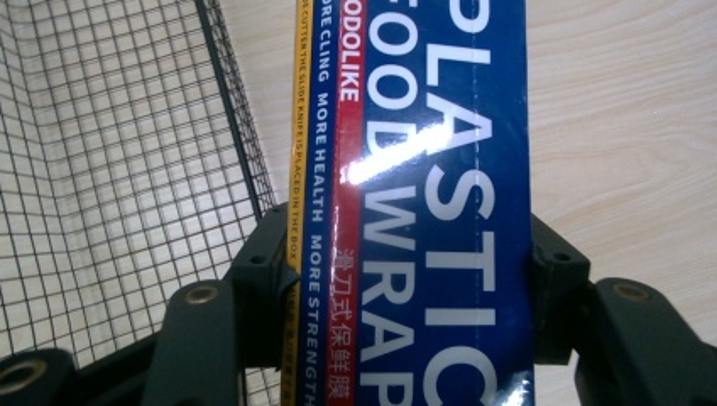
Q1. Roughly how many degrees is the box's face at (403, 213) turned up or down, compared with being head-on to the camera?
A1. 5 degrees up

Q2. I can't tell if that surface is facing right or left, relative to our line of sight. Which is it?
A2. right

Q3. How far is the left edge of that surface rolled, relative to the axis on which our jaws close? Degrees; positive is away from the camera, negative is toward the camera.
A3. -6

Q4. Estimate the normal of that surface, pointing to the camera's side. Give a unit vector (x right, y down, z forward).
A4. x=0.10, y=-0.12, z=-0.99

